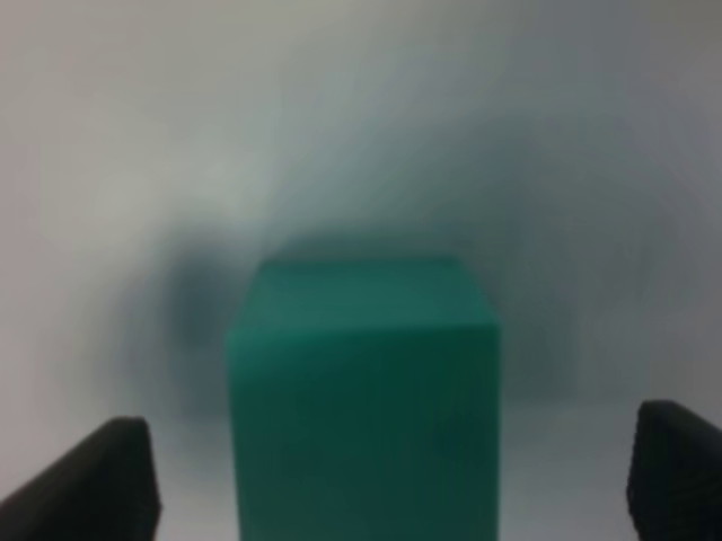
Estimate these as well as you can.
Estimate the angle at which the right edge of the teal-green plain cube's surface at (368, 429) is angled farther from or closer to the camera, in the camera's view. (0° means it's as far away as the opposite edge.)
4° farther

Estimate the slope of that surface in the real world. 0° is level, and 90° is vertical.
2°

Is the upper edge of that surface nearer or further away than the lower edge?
nearer

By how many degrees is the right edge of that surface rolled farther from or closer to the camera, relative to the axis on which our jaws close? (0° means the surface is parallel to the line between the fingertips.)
1° farther

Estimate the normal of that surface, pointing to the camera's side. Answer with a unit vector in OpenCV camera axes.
(0.06, 0.18, -0.98)

